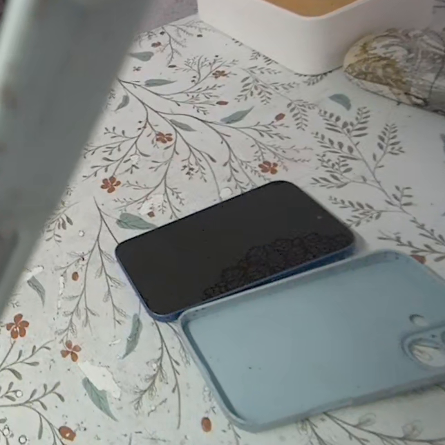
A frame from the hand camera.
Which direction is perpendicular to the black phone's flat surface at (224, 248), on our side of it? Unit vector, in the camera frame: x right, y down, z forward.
(-0.04, -0.65, -0.76)
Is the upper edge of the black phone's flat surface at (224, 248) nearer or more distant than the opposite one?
more distant
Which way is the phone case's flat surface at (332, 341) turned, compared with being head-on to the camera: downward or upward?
up
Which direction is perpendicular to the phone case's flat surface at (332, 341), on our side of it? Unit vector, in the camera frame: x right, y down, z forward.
(-0.01, -0.65, -0.76)
